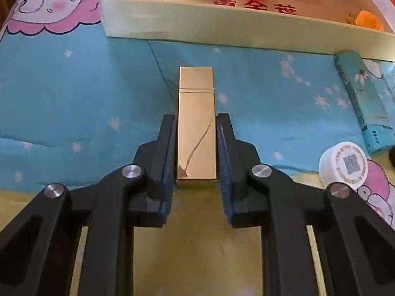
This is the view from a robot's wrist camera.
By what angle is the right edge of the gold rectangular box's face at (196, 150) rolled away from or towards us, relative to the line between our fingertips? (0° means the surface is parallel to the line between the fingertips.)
towards us by 1°
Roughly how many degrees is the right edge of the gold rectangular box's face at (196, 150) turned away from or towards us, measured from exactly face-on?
0°
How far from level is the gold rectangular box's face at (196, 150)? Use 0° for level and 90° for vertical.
8°
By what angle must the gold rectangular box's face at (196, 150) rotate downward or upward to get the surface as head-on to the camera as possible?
turn it downward by 20°
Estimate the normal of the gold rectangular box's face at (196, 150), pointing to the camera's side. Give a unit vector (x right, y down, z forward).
(0.00, -0.35, -0.94)
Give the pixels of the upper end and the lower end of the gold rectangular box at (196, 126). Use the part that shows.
(197, 67) and (195, 186)
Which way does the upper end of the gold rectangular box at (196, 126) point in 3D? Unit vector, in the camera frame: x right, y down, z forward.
(0.01, -0.95, 0.31)
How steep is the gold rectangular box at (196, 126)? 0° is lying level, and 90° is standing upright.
2°
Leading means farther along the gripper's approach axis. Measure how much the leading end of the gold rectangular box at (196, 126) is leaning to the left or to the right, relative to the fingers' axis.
to the right by 1°
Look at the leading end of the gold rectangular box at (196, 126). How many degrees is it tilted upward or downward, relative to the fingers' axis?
upward by 36°
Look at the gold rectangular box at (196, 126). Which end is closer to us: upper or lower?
the lower end
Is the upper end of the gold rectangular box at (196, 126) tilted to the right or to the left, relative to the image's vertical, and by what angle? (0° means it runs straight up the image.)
to the right by 1°
